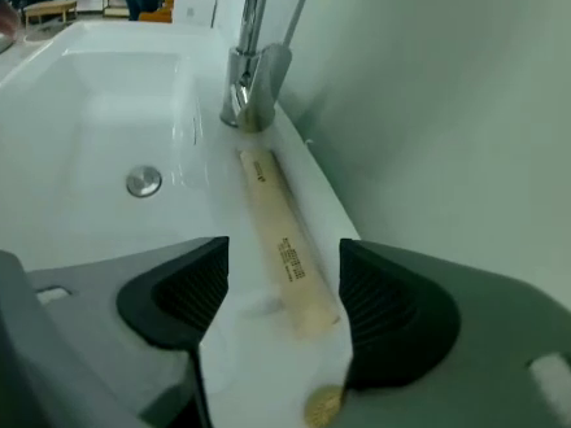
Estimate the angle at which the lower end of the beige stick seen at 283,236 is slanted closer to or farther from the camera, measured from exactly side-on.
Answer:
closer by 9°
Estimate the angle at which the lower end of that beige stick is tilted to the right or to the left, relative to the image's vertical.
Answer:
right by 20°
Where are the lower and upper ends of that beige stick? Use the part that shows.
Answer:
320,335 and 253,147
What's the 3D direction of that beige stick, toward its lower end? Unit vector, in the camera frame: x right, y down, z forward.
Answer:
x=0.34, y=0.91, z=-0.23
